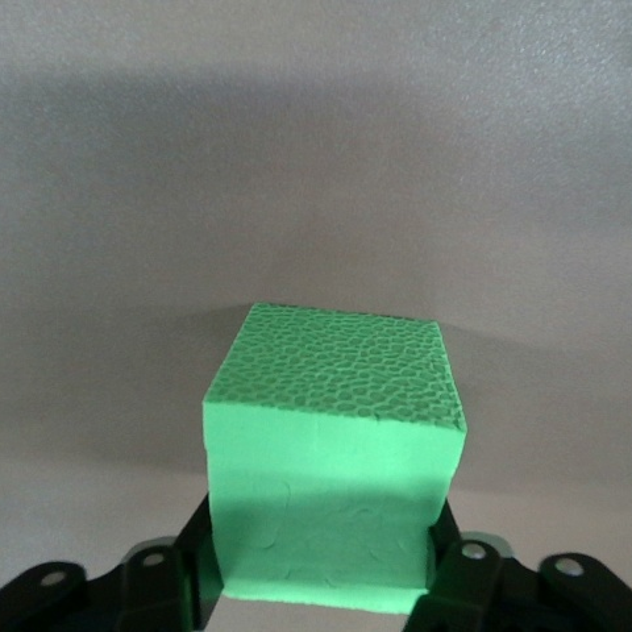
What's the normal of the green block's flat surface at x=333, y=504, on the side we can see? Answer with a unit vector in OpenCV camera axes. x=-0.08, y=0.36, z=-0.93
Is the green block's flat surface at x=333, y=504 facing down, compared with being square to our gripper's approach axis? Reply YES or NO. YES
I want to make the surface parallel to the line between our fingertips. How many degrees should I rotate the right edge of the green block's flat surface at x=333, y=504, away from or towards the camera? turn it away from the camera by 1 deg
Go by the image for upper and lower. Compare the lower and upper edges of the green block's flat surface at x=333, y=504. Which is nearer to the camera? upper
